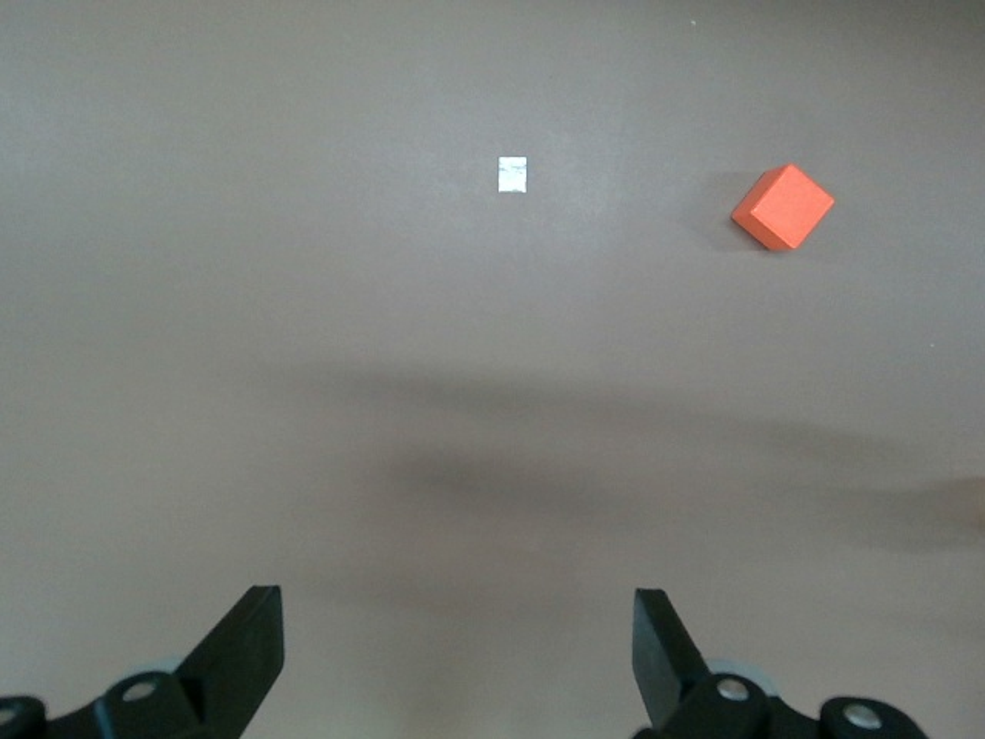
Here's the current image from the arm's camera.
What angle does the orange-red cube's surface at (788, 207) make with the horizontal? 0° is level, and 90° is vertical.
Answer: 1°.
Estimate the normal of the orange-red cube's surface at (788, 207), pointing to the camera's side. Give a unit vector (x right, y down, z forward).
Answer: x=-0.06, y=0.19, z=-0.98
